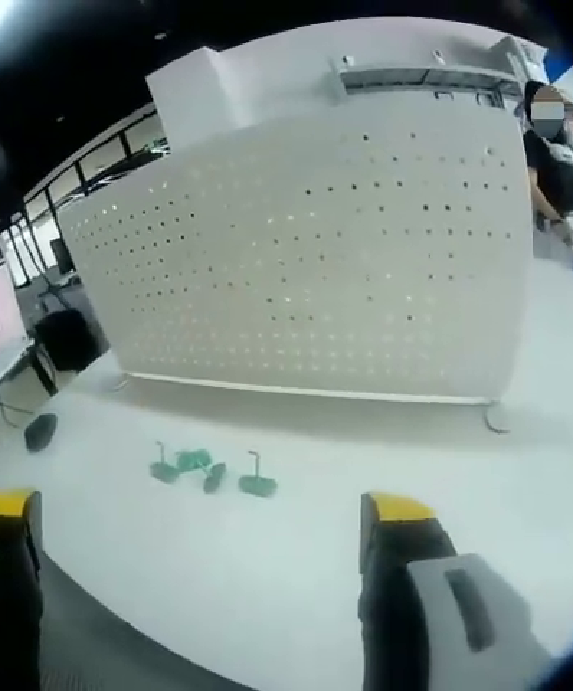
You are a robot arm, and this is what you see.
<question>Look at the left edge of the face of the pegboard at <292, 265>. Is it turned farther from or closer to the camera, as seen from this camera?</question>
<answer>Farther</answer>
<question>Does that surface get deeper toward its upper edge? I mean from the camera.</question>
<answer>No</answer>
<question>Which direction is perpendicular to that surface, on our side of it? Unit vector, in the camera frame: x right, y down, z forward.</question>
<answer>(-0.28, 0.52, -0.81)</answer>
